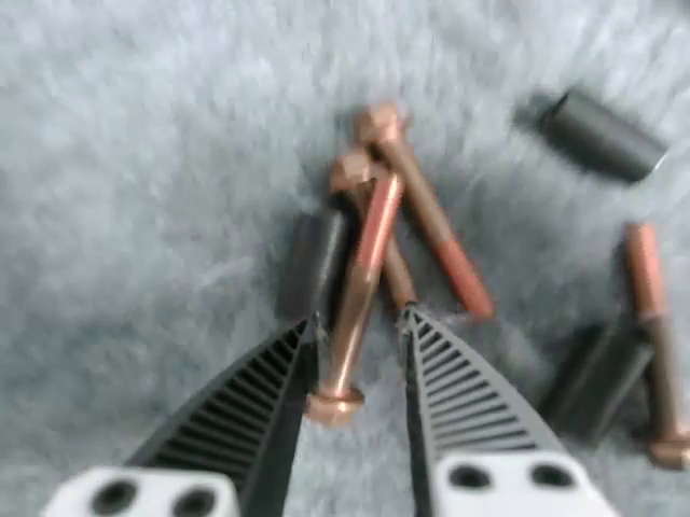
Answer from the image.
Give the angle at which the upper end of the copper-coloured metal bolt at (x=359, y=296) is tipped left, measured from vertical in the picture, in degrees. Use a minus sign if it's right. -14
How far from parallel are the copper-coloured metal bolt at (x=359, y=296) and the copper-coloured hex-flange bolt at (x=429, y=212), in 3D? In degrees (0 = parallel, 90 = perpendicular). 42°.
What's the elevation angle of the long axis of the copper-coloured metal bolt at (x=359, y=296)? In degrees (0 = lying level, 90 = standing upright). 4°.
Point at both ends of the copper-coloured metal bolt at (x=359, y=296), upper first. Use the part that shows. (x=389, y=173) and (x=328, y=424)
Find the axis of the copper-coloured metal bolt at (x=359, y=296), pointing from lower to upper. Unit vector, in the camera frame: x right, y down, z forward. [0.24, -0.97, 0.02]
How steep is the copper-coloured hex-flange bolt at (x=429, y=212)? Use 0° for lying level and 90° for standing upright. 5°.
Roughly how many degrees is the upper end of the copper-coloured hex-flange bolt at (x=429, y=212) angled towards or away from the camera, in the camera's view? 1° towards.
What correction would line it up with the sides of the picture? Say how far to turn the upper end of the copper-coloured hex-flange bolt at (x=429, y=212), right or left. Turn it 28° right.
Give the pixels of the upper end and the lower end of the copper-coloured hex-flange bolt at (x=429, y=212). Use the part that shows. (x=373, y=105) and (x=485, y=318)
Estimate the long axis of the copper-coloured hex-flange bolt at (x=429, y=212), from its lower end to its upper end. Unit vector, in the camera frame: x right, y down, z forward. [-0.47, -0.88, -0.01]
